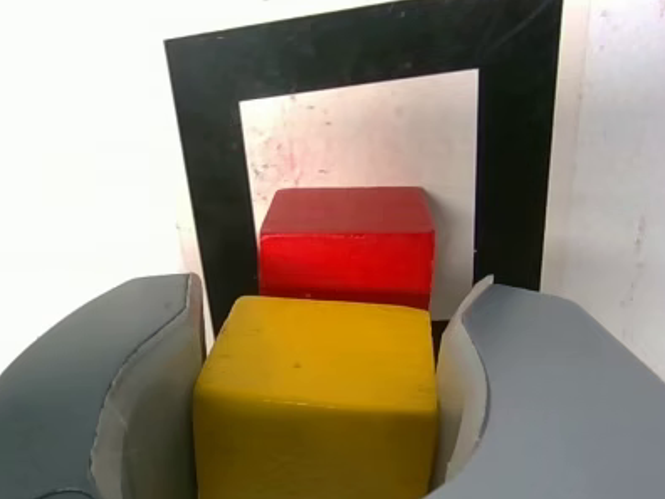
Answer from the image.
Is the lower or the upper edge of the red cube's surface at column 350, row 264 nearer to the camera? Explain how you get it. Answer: Normal (right, down, forward): [-0.03, 0.25, -0.97]
Result: the upper edge
